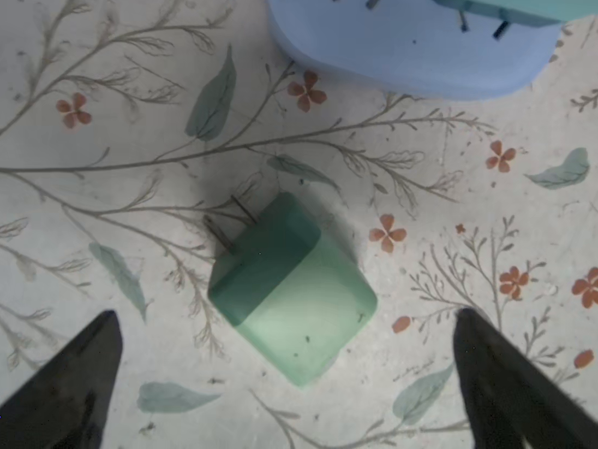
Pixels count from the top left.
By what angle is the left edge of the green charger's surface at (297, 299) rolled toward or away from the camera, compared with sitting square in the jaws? toward by 5°
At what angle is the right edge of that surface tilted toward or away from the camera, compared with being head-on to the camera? away by 9°
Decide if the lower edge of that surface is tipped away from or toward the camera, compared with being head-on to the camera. away
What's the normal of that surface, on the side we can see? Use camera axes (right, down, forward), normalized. [0.14, 0.33, -0.94]
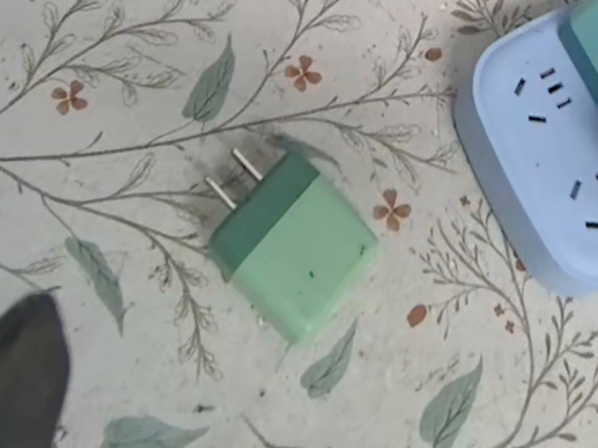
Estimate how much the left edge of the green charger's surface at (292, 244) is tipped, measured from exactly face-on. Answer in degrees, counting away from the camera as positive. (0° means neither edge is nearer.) -8
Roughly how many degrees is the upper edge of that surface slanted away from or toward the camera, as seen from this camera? away by 8°
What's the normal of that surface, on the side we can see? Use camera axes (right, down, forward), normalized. [0.14, -0.17, -0.98]
